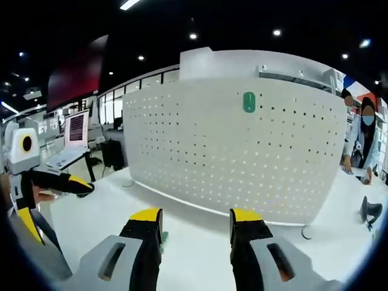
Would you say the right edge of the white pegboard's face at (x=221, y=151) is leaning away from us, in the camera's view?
No

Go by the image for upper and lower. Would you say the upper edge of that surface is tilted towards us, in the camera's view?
Yes

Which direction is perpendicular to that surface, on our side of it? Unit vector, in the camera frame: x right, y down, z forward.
[-0.45, 0.23, -0.86]

